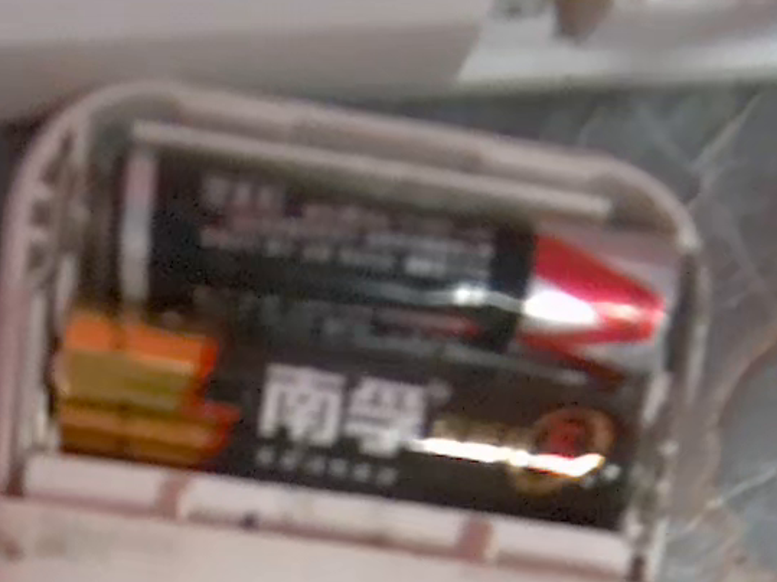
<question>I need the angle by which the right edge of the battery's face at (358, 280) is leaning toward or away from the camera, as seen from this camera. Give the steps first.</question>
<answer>Normal (right, down, forward): x=0.20, y=-0.26, z=-0.94
Result: Away by 10 degrees</answer>
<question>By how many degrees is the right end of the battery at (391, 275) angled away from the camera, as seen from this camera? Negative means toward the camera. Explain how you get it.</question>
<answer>Ends: right (679, 327); left (116, 226)
Axis, left to right (right, down, forward): x=0.97, y=0.18, z=0.16
Result: 10</answer>
